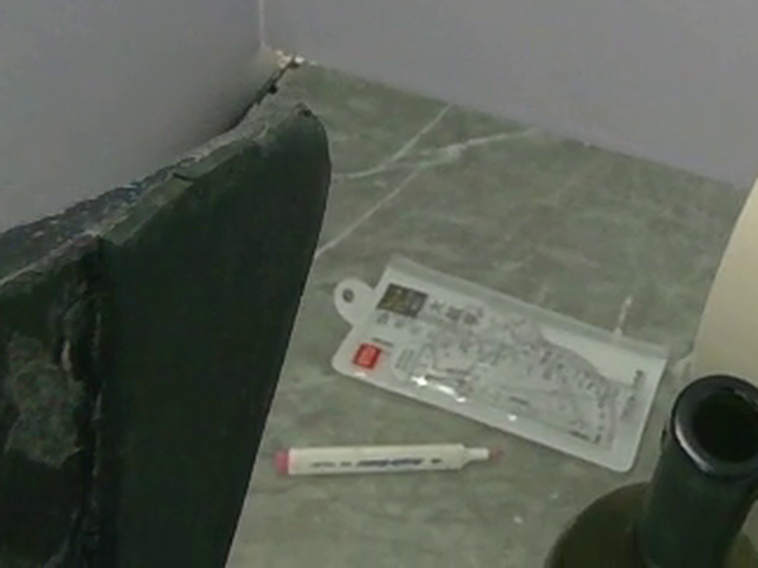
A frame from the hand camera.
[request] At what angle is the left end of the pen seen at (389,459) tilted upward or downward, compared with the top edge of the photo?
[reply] down by 2°
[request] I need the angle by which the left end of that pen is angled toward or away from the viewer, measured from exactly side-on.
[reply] away by 2°
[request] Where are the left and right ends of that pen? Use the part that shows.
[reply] (274,463) and (498,454)
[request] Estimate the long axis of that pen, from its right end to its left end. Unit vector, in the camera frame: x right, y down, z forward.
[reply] (-1.00, -0.02, 0.05)
